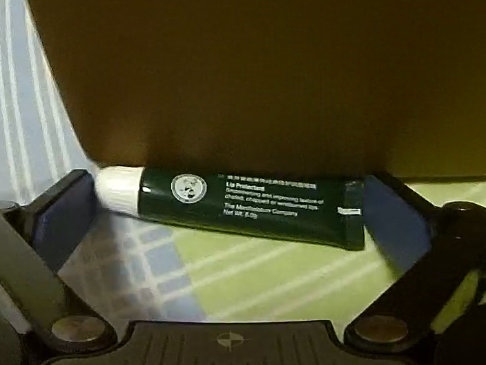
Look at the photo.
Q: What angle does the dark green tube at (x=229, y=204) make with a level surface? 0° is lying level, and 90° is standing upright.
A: 1°
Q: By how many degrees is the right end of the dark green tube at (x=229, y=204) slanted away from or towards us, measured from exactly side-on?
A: Towards us by 2°
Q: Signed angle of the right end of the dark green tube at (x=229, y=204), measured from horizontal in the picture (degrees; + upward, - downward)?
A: -6
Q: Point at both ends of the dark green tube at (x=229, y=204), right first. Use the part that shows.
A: (x=368, y=216) and (x=90, y=186)
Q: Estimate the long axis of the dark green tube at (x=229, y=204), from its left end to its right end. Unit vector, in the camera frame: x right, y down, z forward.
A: x=0.99, y=0.10, z=-0.01
